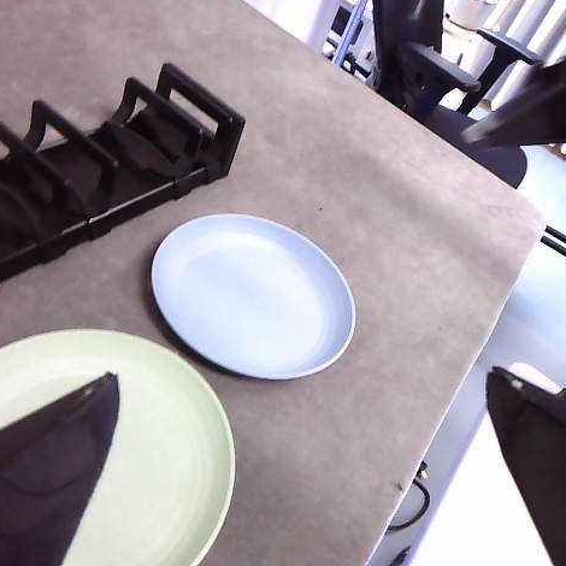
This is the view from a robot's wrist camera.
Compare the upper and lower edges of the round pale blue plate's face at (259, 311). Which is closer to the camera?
The lower edge
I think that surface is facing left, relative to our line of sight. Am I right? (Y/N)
N
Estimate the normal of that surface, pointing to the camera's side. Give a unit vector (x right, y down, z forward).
(0.34, -0.64, -0.69)
